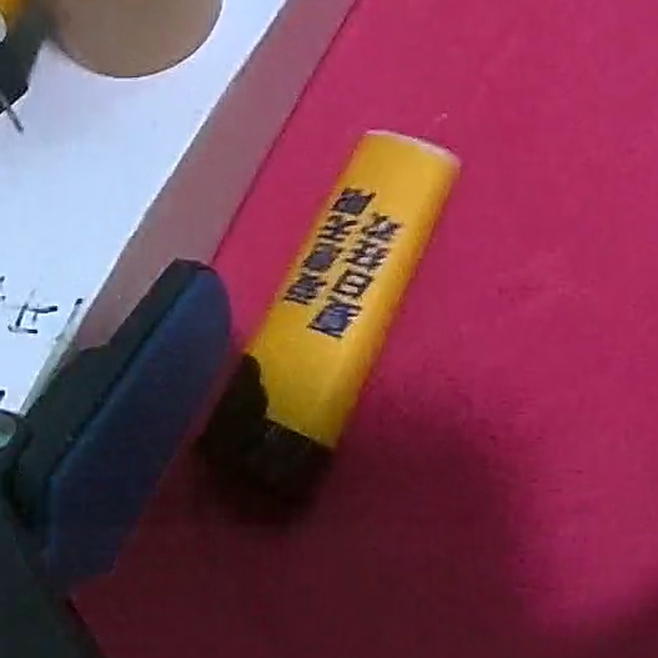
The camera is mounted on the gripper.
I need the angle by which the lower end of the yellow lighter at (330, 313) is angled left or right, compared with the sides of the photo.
left by 26°

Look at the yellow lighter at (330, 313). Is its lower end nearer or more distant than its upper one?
nearer

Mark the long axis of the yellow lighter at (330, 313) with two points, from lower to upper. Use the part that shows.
(247, 488) and (417, 136)

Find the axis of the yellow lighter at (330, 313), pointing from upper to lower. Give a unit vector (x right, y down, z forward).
(-0.43, 0.88, -0.22)

